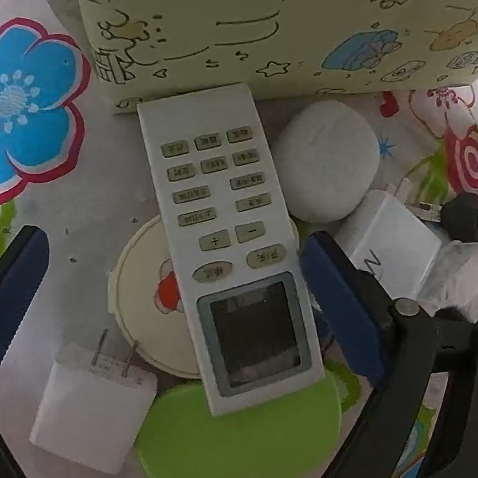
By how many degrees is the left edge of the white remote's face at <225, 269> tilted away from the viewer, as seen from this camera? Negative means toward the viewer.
-9

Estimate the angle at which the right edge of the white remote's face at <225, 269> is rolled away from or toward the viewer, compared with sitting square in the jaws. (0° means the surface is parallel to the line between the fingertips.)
0°

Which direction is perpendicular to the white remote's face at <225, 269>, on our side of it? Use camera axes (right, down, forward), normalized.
(0.20, -0.01, -0.98)

